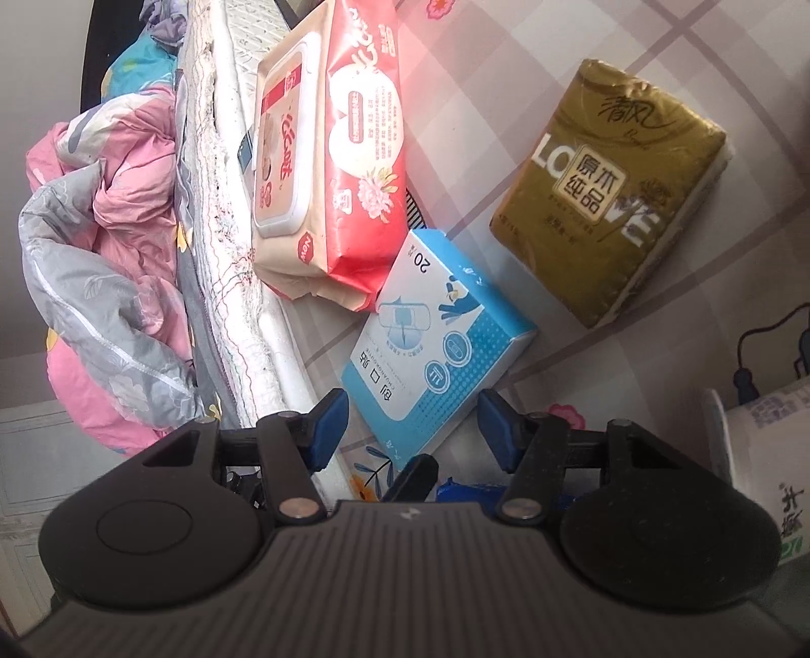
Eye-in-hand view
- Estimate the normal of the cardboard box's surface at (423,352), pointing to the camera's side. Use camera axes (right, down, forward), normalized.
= x=-0.70, y=0.14, z=-0.70
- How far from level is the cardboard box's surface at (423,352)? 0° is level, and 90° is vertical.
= 4°
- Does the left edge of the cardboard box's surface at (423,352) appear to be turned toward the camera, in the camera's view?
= No
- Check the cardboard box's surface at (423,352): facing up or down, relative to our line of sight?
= Down
